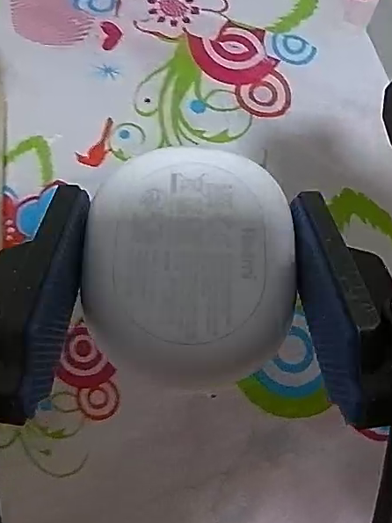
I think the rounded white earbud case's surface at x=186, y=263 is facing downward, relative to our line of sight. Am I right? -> no
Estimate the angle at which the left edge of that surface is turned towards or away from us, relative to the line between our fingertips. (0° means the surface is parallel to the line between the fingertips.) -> away by 3°
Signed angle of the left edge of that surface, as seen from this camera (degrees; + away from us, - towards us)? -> 2
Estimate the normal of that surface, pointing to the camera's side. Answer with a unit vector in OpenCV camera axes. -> (-0.02, -0.25, -0.97)
